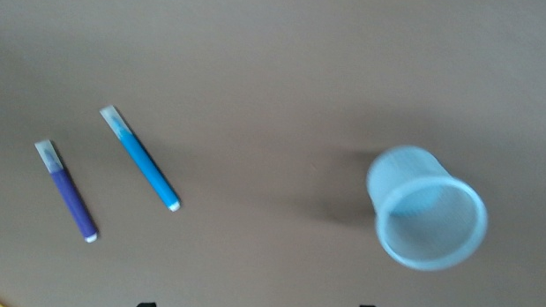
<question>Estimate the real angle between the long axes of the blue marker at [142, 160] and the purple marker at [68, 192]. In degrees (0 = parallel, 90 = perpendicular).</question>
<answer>14 degrees.</answer>
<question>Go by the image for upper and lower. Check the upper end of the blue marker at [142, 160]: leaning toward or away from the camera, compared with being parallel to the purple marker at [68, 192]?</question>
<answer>Away.</answer>
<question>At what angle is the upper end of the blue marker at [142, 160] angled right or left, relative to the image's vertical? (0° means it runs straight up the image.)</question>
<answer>Left by 35 degrees.</answer>
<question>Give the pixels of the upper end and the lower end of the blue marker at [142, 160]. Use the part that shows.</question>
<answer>[105, 106] and [177, 209]</answer>
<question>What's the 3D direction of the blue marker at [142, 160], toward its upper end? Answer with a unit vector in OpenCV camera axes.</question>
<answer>[-0.48, -0.85, -0.21]</answer>
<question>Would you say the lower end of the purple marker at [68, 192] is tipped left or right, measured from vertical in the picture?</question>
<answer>Right.</answer>
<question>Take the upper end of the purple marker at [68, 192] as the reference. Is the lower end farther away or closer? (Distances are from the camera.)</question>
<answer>Farther away.</answer>
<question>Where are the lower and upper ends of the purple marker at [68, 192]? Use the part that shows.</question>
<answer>[94, 240] and [41, 141]</answer>
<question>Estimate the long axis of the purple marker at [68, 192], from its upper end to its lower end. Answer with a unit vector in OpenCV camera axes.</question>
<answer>[0.25, 0.93, 0.27]</answer>
